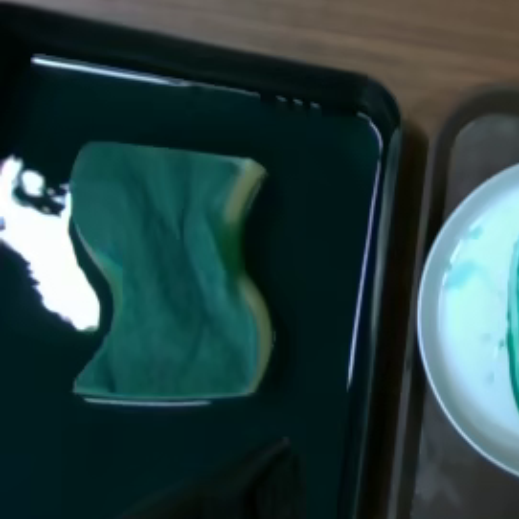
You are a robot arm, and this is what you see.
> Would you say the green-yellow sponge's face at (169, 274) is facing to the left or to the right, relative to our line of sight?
To the left.
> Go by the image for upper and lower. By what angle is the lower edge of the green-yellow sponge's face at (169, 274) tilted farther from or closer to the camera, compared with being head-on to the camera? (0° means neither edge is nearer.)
7 degrees closer to the camera.
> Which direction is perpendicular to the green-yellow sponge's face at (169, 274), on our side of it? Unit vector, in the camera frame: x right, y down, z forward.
x=-0.12, y=-0.14, z=-0.98
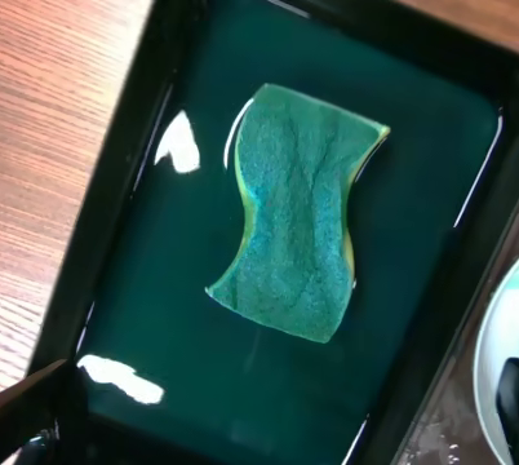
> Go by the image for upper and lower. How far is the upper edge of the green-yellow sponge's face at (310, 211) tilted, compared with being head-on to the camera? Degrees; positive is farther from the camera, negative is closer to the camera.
-4
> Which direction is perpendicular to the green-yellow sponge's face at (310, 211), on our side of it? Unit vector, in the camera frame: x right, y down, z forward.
x=-0.06, y=0.13, z=-0.99
